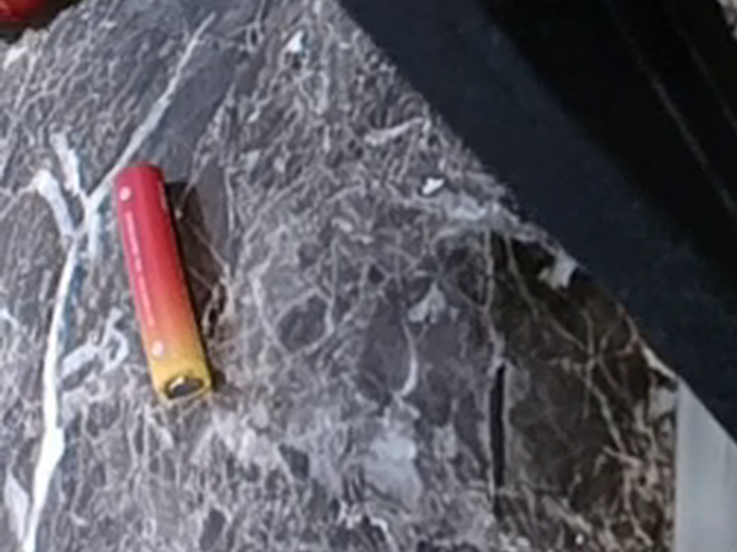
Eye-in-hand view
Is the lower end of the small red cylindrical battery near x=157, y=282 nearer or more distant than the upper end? nearer
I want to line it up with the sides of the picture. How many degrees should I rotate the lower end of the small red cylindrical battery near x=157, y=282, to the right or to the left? turn it to the left by 13 degrees
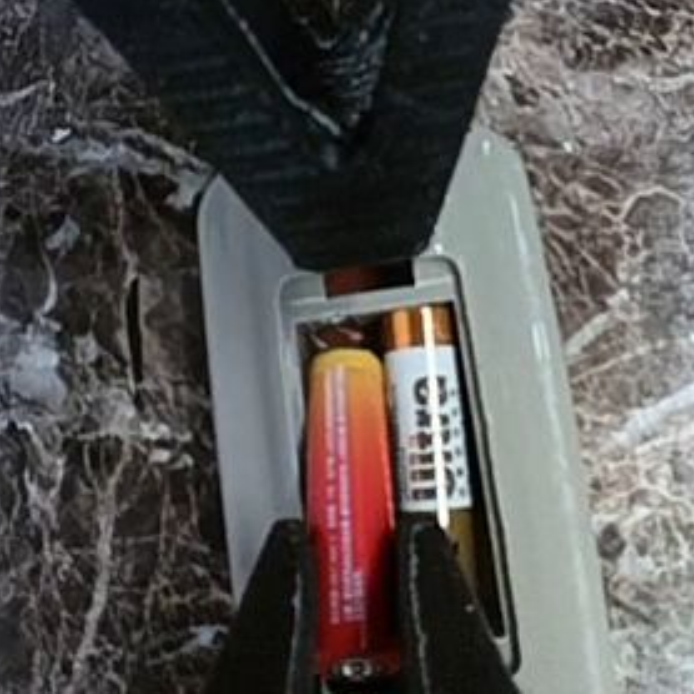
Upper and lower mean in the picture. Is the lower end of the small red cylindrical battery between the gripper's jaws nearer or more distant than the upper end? nearer
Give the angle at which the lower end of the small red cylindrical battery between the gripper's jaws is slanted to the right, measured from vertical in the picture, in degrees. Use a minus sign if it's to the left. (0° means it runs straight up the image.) 2
